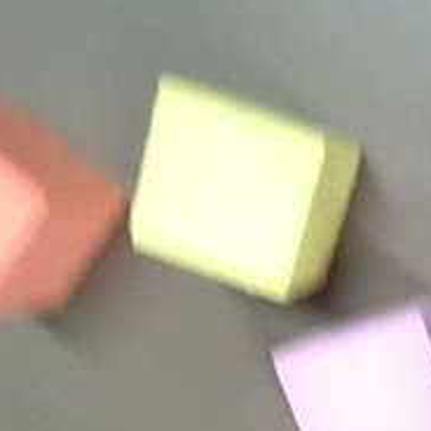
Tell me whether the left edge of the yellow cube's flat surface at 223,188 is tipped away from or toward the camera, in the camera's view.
away

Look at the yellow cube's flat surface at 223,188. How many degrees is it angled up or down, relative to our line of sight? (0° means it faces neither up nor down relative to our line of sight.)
down by 1 deg

